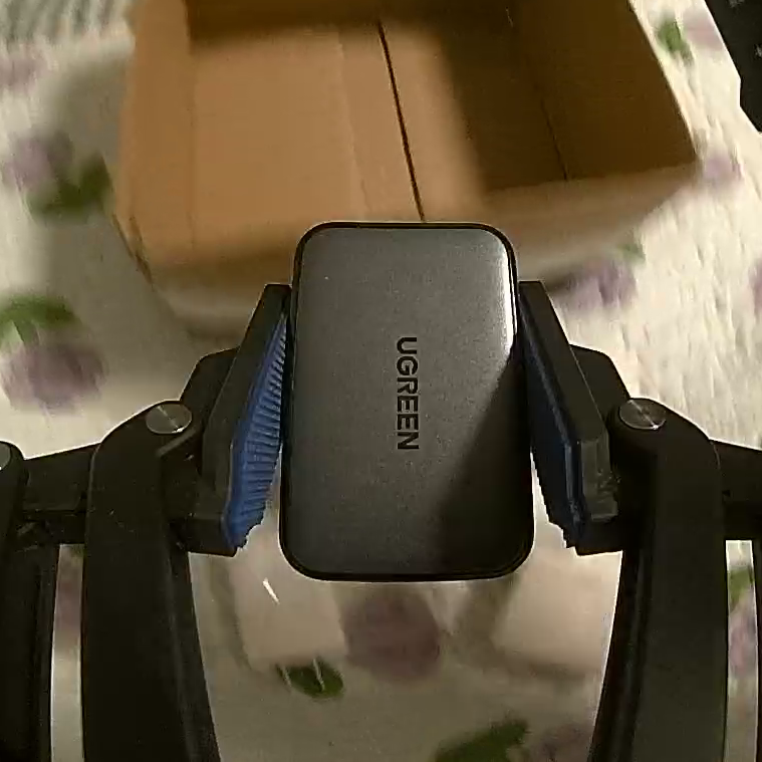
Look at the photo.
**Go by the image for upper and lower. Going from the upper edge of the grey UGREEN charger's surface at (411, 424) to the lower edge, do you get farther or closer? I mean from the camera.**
closer

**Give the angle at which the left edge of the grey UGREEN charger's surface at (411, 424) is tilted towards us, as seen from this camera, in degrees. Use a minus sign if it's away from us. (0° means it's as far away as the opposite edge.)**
-1

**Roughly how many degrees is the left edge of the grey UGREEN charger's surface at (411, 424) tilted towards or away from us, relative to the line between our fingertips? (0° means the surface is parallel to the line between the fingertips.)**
away from us by 3°

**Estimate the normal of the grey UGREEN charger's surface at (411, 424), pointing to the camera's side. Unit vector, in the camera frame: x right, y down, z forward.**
(-0.07, -0.21, -0.97)

